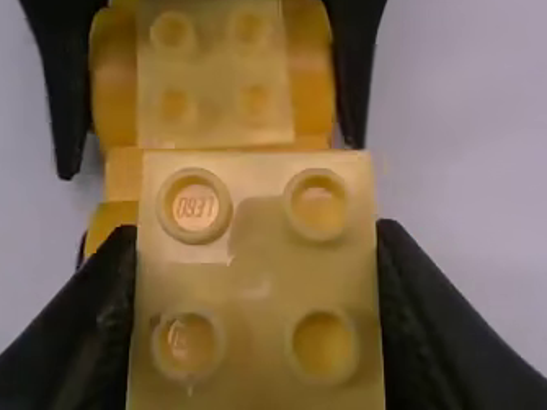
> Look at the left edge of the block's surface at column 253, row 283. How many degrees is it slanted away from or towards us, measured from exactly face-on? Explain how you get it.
Normal (right, down, forward): x=0.00, y=-0.14, z=-0.99
Result: 2° away
